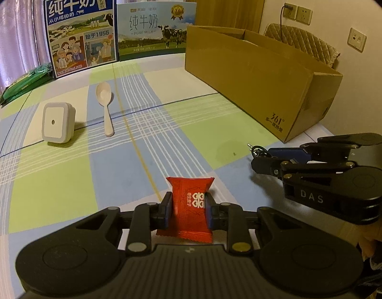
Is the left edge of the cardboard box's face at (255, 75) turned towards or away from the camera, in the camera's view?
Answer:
away from the camera
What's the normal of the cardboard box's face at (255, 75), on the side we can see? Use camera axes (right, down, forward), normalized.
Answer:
(-0.85, 0.35, -0.39)
